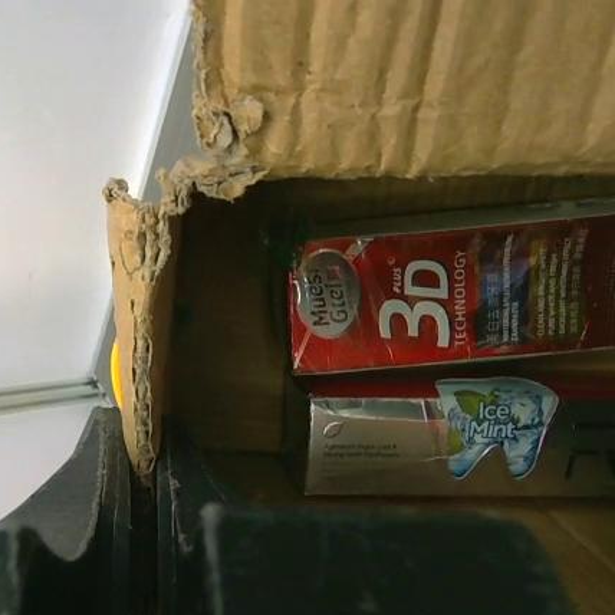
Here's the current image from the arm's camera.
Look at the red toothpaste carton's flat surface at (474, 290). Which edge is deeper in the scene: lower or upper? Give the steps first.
Normal (right, down, forward): (0.30, 0.19, -0.94)
Result: lower
